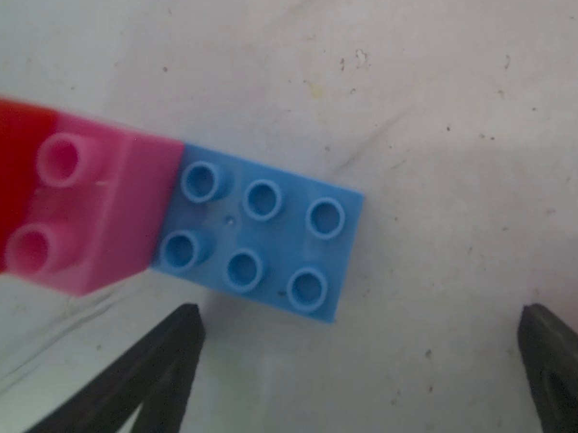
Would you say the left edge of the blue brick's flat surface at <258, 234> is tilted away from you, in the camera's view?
yes
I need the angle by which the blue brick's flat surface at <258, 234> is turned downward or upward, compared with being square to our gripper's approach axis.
up by 33°
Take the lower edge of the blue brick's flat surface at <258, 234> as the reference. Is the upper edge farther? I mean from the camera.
no
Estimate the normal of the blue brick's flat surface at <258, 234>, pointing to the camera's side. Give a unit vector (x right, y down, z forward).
(-0.21, 0.10, -0.97)
